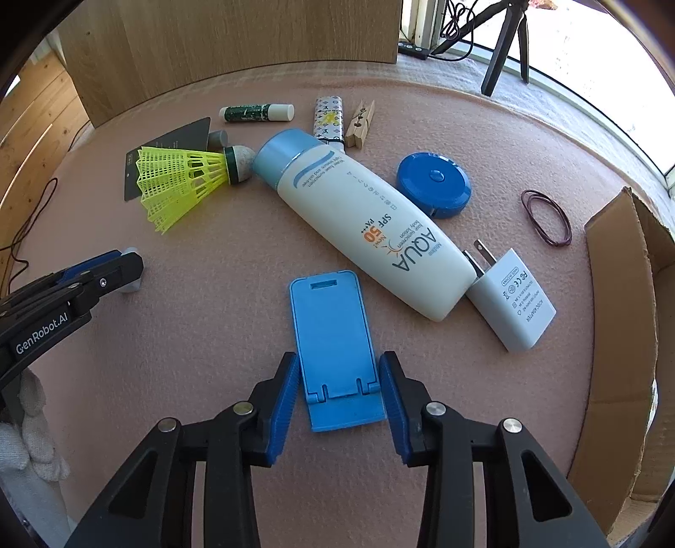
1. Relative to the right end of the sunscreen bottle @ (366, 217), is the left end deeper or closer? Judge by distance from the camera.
Deeper
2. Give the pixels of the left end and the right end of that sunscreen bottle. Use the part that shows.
(268, 138) and (456, 306)
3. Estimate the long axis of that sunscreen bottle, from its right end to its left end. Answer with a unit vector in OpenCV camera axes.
(-0.69, -0.69, 0.21)
